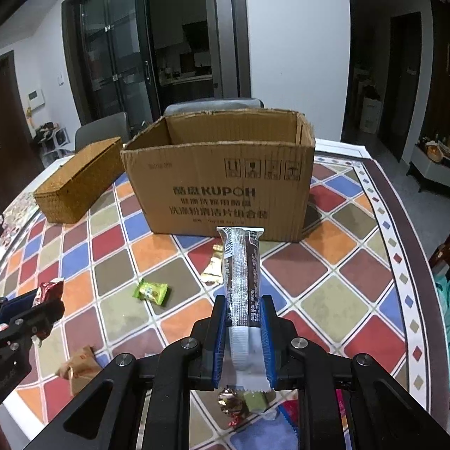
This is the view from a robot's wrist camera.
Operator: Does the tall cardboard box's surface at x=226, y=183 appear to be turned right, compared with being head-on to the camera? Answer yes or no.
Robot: no
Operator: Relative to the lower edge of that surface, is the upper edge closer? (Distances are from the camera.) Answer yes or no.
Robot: yes
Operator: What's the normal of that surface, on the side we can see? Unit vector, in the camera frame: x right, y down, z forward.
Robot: (-0.19, 0.71, -0.68)
